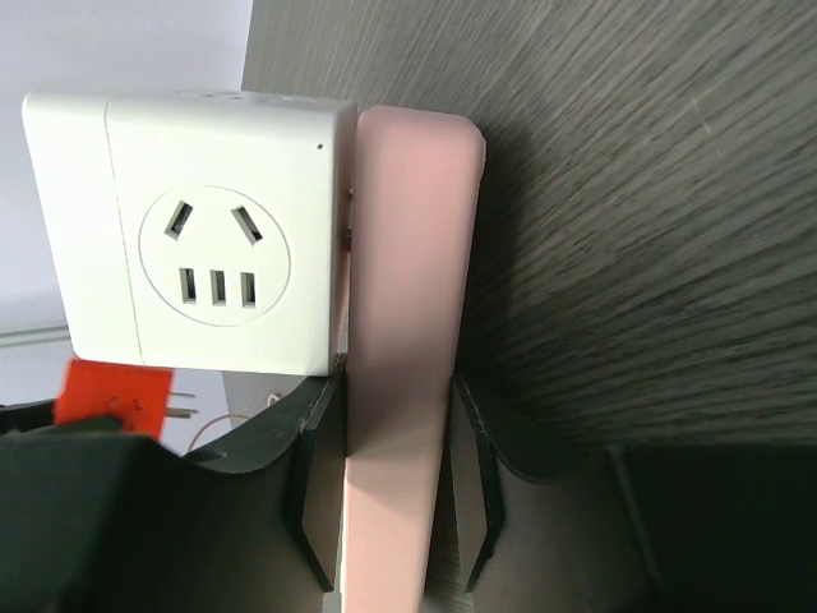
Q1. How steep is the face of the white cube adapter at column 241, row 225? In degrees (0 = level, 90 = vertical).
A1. 64°

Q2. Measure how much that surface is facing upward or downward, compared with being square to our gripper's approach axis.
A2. 24° up

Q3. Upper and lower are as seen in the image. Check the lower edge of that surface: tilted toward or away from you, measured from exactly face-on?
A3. away

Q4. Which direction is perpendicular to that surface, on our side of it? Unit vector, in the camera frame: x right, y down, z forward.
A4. (0.02, 0.43, -0.90)

